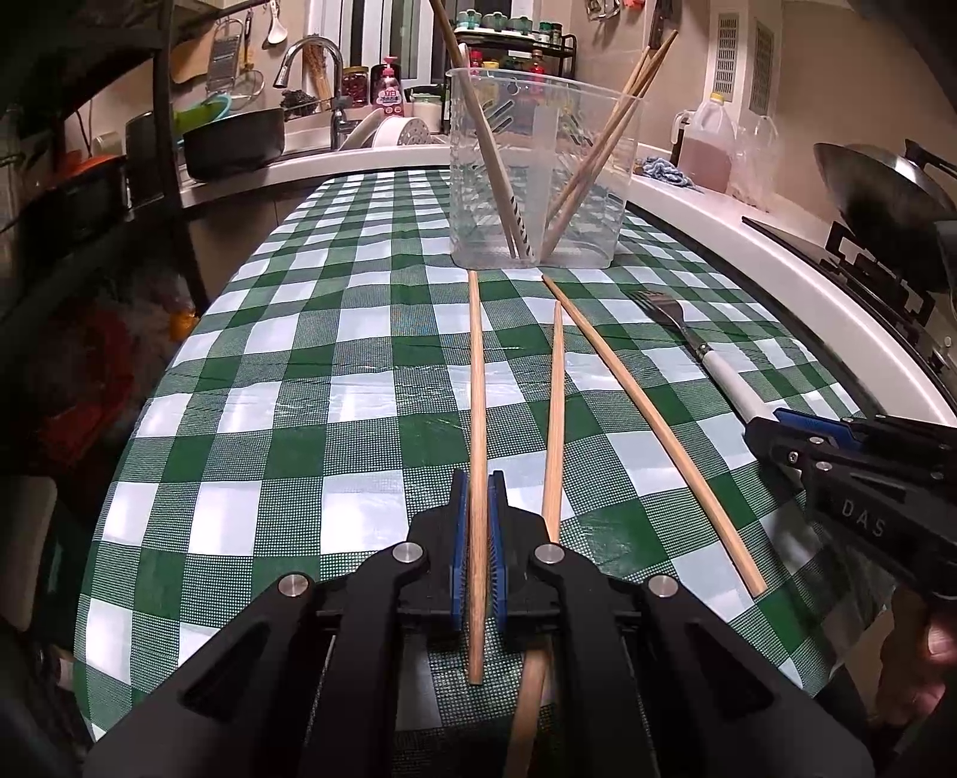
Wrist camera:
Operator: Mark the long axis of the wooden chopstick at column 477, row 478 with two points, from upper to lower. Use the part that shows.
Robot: column 476, row 270 and column 478, row 683
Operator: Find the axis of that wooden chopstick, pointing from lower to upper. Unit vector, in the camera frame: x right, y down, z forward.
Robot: x=-0.01, y=-0.68, z=0.73
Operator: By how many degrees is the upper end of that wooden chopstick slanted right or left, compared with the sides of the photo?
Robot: 0°.
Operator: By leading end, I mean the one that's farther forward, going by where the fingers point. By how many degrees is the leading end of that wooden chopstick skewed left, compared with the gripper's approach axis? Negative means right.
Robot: 0
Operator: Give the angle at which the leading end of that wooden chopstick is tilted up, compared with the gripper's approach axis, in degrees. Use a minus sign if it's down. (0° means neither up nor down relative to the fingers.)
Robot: 27
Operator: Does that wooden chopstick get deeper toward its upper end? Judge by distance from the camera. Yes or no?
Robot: Yes.
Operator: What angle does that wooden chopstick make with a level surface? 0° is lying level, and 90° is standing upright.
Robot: 0°.
